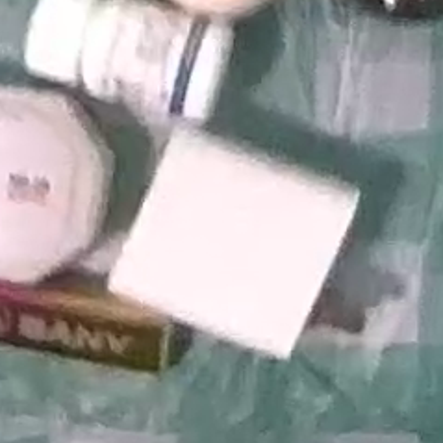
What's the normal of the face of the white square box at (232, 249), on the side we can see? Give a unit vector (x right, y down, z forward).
x=-0.06, y=0.18, z=-0.98
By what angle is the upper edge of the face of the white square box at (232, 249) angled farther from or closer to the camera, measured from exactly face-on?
12 degrees closer to the camera.
